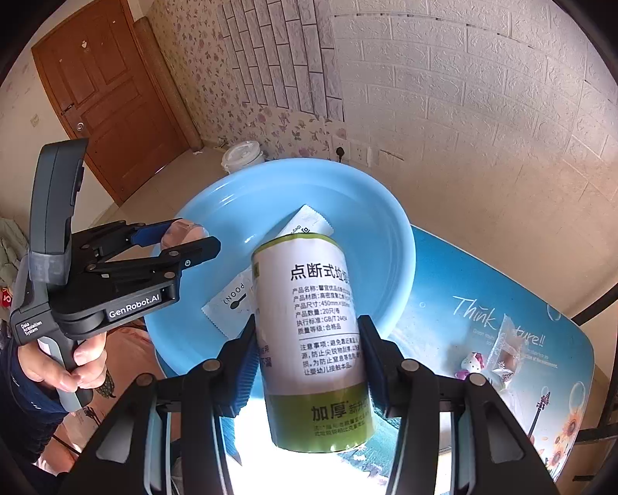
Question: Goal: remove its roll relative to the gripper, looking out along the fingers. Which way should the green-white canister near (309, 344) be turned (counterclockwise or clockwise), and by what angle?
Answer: turn it clockwise by 8°

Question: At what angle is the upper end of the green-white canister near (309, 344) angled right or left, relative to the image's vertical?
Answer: left by 6°

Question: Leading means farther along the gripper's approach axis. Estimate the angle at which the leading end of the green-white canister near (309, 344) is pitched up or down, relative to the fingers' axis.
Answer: up by 50°

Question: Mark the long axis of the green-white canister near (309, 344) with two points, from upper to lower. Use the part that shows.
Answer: (297, 233) and (321, 453)

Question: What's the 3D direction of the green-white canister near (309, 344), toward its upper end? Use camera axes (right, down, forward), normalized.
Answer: [-0.10, -0.88, 0.46]

